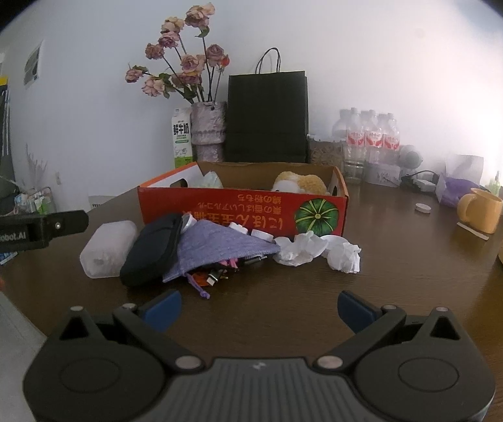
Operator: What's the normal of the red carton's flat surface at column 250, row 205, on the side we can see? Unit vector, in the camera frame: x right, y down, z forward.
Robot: [-0.25, 0.39, -0.89]
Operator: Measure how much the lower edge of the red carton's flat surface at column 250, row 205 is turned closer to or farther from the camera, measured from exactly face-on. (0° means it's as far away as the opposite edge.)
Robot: 23° farther
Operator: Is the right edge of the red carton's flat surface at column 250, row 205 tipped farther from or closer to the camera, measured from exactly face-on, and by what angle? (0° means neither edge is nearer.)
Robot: 16° closer
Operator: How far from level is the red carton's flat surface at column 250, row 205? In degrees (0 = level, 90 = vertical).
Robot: 88°
